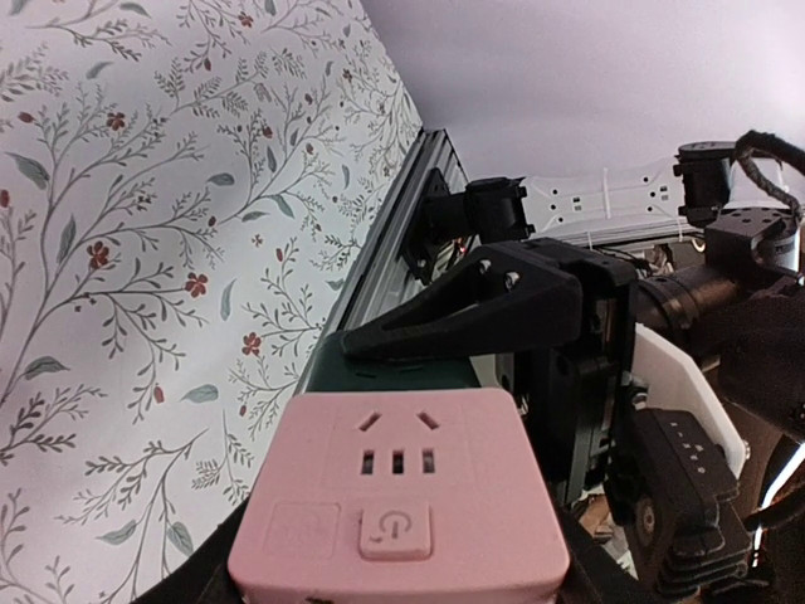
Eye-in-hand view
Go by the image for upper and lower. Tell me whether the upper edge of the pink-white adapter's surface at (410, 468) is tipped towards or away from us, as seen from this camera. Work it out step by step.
Normal (right, down, forward): [0.02, -0.89, -0.46]
Result: Away.
